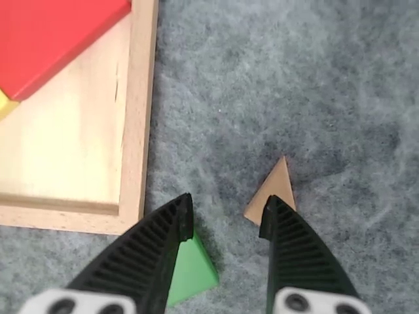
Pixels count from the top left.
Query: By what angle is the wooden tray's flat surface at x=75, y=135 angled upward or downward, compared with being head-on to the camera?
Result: 3° downward
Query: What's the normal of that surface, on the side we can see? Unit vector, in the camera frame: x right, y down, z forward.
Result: [-0.02, 0.11, -0.99]
